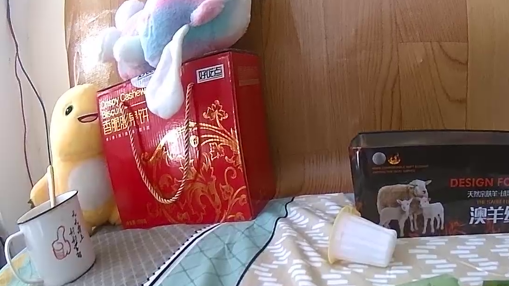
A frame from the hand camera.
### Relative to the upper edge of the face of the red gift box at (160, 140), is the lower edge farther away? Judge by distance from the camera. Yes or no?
Yes.

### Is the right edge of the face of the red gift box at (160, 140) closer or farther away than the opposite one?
Closer.

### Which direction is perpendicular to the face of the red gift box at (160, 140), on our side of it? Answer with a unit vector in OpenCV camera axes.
x=-0.31, y=0.18, z=-0.94

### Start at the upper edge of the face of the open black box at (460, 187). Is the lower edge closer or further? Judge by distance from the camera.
Further.

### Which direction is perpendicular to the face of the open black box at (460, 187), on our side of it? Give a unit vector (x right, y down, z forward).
x=-0.34, y=0.13, z=-0.93

